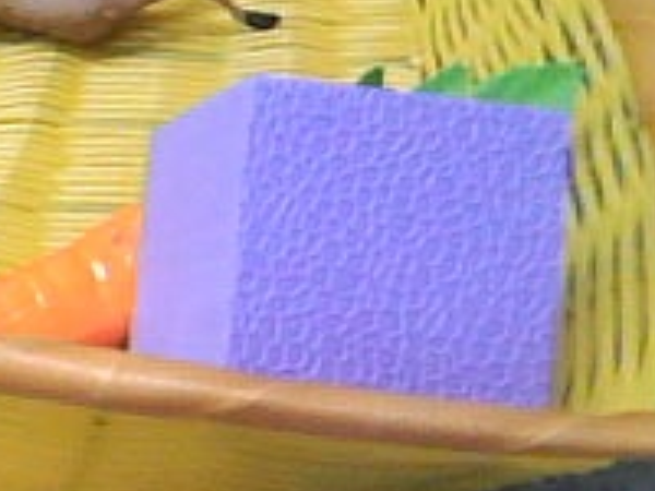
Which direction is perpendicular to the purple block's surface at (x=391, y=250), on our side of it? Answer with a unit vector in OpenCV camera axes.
[0.30, -0.14, -0.94]
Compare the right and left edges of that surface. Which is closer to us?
the left edge
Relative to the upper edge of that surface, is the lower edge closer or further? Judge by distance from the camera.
closer
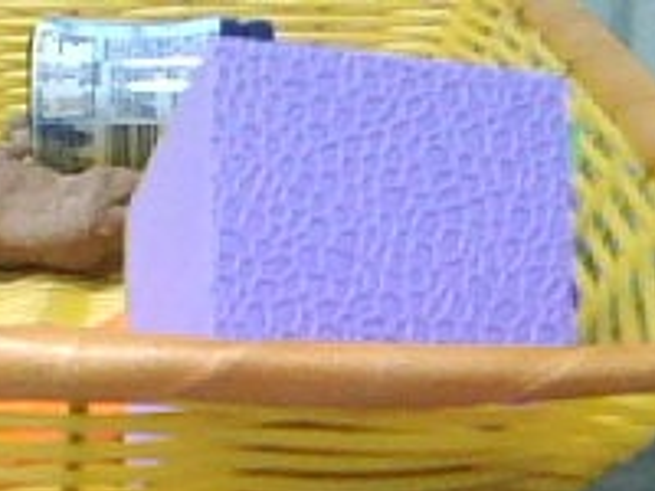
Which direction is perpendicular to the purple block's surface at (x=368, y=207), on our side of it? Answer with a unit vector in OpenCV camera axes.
[0.27, -0.45, -0.85]
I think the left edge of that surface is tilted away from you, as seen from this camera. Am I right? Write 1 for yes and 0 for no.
0
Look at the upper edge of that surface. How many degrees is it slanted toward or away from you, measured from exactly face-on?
29 degrees away from me
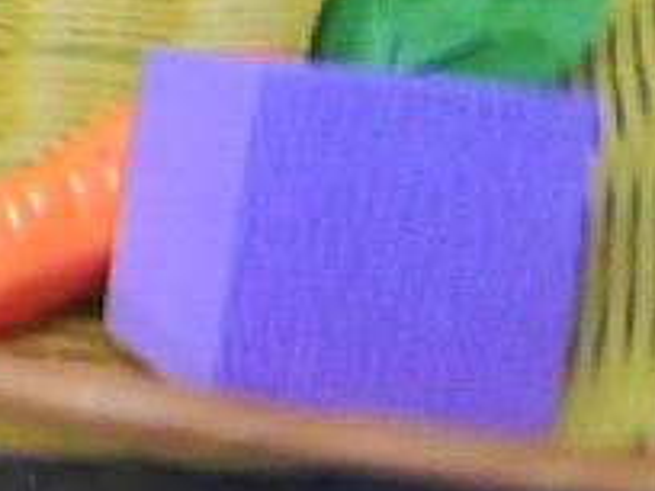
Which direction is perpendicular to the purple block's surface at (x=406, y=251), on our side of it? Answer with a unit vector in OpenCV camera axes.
[0.32, 0.13, -0.94]
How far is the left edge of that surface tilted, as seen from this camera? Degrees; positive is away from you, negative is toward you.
-21
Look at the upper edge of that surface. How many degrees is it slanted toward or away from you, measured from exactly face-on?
8 degrees toward me
